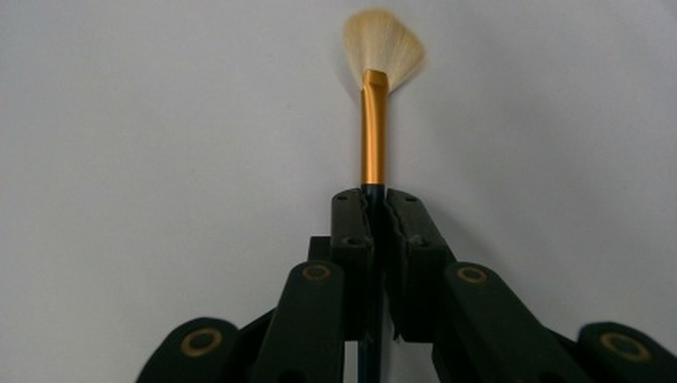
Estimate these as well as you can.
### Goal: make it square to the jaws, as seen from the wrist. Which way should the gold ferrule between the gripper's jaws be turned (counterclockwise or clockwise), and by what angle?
turn it counterclockwise by 1°

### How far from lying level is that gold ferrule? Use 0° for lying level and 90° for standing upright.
3°

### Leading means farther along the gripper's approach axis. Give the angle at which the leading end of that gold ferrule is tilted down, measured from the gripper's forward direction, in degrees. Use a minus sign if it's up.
-70

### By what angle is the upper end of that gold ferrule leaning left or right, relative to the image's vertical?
right by 1°

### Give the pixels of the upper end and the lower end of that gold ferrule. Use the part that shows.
(375, 70) and (373, 184)

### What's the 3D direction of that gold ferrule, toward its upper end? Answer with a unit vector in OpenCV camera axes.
(0.02, -1.00, 0.03)

